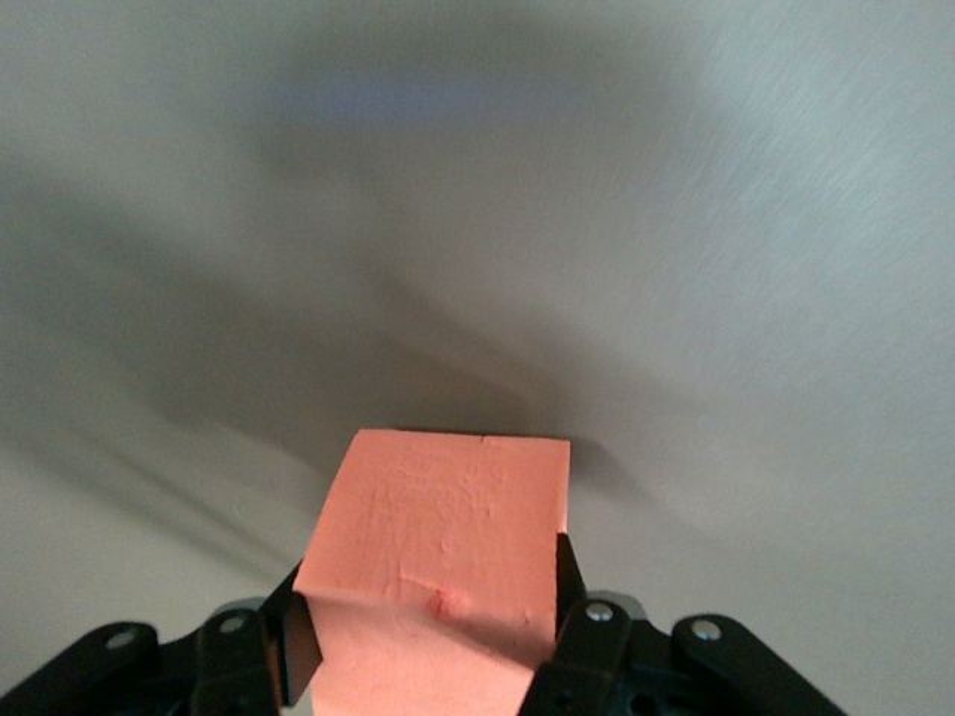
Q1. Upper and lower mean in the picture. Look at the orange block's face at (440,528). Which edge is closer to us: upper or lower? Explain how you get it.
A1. Normal (right, down, forward): [-0.02, -0.86, -0.51]
Result: The lower edge

